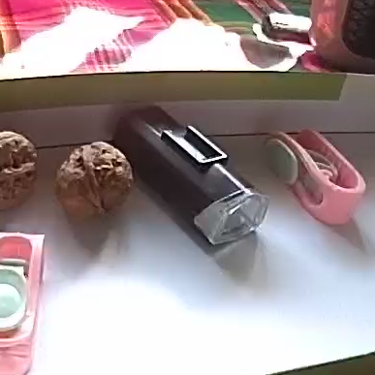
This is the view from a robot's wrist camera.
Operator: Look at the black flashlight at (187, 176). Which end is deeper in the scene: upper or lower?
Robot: upper
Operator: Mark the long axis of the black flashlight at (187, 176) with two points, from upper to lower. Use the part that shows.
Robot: (126, 114) and (247, 239)
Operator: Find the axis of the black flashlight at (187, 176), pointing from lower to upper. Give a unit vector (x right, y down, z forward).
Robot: [-0.61, -0.64, 0.47]
